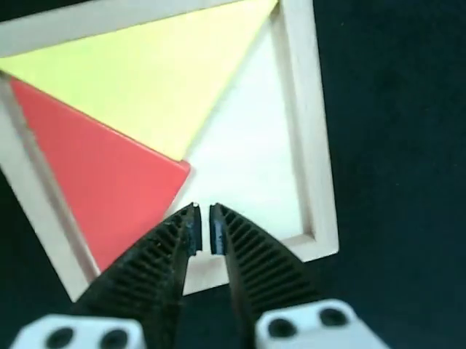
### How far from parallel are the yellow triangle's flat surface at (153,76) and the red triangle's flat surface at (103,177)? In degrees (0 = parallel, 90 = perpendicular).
2 deg

